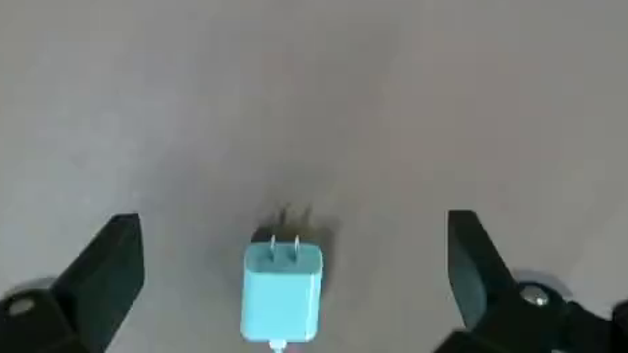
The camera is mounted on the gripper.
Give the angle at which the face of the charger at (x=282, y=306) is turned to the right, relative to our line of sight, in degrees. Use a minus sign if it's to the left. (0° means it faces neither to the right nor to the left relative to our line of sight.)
1
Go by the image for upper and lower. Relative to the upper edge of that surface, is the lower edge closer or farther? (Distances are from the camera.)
farther
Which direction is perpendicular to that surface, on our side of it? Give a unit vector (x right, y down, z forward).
x=0.06, y=0.45, z=-0.89
